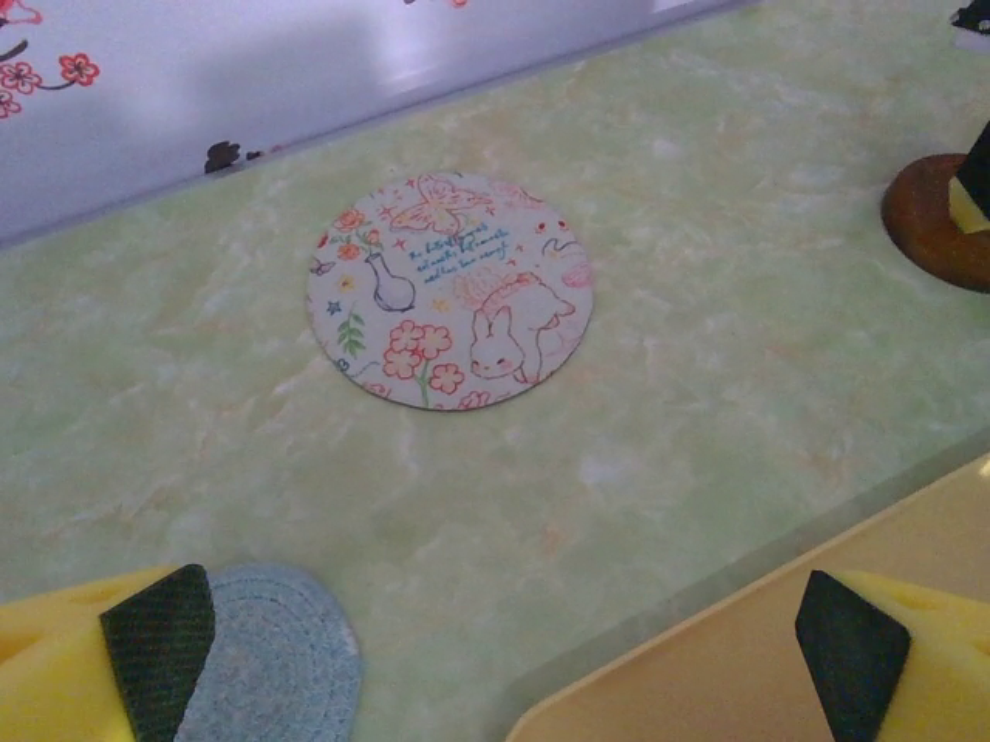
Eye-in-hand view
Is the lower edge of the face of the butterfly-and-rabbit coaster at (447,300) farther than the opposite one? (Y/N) N
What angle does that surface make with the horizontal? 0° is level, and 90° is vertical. 0 deg.
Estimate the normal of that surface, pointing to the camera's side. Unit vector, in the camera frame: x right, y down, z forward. x=-0.03, y=-0.50, z=-0.86
